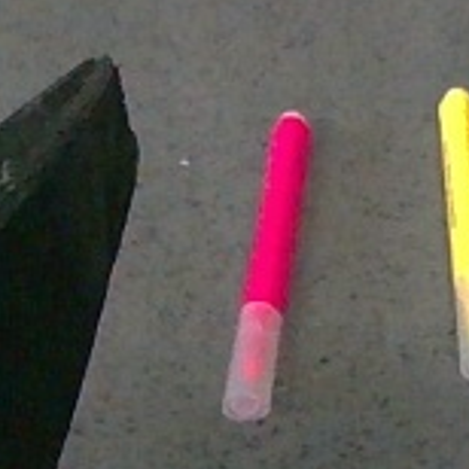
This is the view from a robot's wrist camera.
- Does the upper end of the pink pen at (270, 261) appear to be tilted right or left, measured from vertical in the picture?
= Right.
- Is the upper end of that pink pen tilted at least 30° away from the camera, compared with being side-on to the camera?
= Yes.
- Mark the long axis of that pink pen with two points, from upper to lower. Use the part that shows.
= (294, 113) and (244, 422)
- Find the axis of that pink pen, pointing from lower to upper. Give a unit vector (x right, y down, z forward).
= [0.13, -0.76, 0.63]
